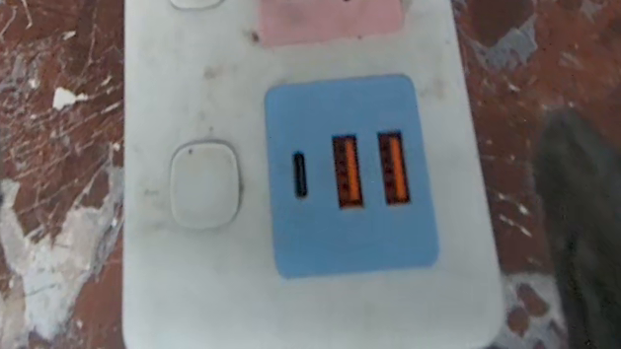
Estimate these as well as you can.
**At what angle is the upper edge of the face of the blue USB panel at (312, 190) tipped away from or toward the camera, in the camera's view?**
Toward by 7 deg

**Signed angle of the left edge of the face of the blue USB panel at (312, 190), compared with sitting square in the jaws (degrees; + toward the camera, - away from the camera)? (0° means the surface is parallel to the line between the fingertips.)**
-5

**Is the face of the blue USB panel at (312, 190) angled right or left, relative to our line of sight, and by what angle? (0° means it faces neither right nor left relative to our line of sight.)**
0 deg

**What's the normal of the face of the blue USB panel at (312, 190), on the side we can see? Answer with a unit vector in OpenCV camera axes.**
(0.00, 0.10, -0.99)

